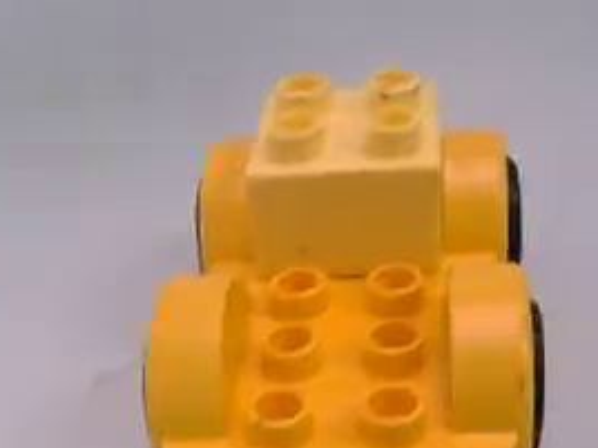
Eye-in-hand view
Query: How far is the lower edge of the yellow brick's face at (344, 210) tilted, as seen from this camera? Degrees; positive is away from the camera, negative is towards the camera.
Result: 12
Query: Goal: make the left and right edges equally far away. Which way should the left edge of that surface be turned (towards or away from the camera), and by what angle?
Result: Turn it 4 degrees towards the camera
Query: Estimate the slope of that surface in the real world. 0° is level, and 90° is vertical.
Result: 74 degrees
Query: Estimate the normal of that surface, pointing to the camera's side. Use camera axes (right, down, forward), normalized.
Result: [-0.12, 0.23, -0.97]
